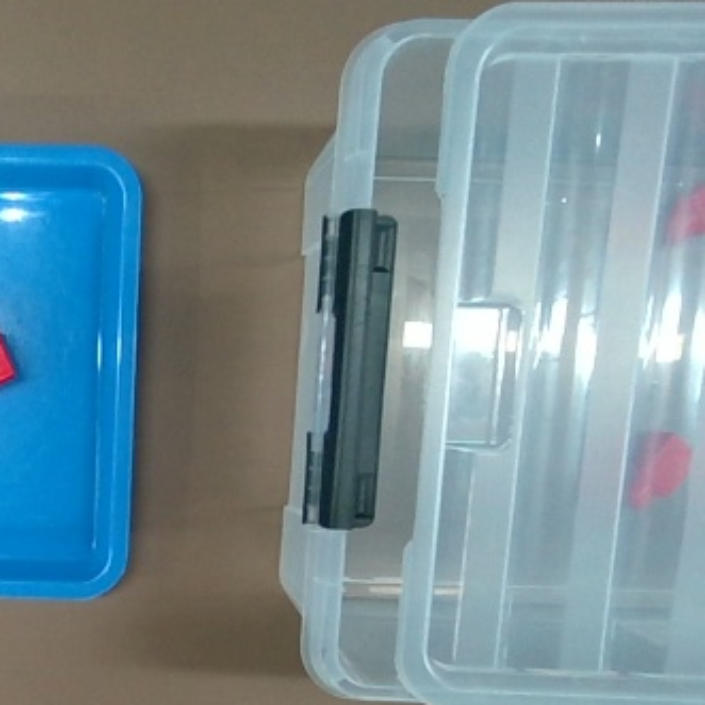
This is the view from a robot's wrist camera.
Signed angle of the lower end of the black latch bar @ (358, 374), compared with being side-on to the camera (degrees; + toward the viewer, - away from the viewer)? 3
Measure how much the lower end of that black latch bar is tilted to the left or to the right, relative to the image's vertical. Left by 5°
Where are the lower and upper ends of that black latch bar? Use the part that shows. (346, 530) and (371, 209)
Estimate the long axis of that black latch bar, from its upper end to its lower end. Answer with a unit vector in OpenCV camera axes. (-0.04, 1.00, -0.07)
